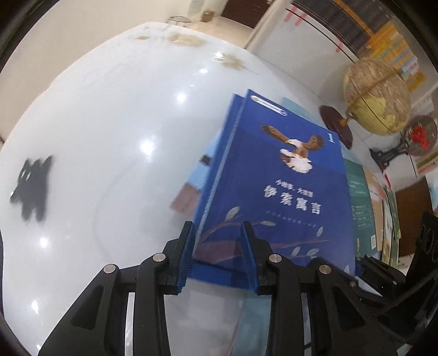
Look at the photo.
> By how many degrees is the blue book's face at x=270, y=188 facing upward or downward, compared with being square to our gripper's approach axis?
Up by 38°.
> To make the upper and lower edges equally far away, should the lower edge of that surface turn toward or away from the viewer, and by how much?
Turn it away from the viewer by 24°.
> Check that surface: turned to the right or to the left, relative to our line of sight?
Right.
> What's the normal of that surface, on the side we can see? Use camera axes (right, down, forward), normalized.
[0.23, -0.41, -0.88]
